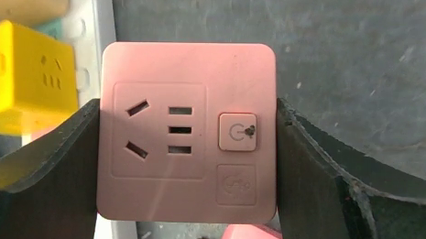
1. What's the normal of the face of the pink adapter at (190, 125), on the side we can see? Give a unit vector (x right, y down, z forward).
x=0.01, y=0.00, z=-1.00
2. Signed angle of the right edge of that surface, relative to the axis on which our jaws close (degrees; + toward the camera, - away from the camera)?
2
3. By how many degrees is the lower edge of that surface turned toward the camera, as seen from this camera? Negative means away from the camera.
-1
